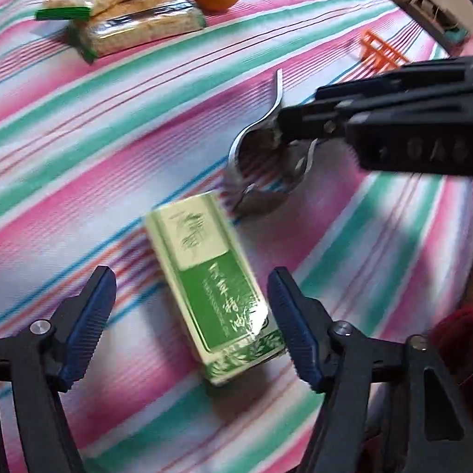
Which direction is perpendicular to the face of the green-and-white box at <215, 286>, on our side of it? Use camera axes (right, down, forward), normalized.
[0.28, -0.25, -0.93]

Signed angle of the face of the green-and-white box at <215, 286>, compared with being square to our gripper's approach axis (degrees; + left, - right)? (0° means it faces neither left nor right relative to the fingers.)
-9

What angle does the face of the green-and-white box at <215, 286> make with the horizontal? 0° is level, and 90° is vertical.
2°

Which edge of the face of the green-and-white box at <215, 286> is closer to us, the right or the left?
left

